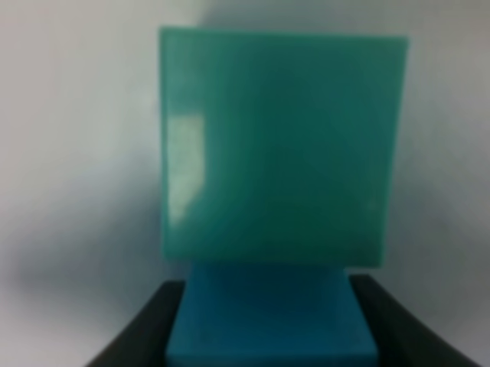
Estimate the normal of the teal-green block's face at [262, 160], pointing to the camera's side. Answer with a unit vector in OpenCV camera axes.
(0.06, 0.19, -0.98)
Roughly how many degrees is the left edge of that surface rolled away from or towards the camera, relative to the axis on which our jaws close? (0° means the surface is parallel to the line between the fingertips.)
Towards by 3°
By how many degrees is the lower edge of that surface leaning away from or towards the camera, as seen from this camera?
Away by 8°
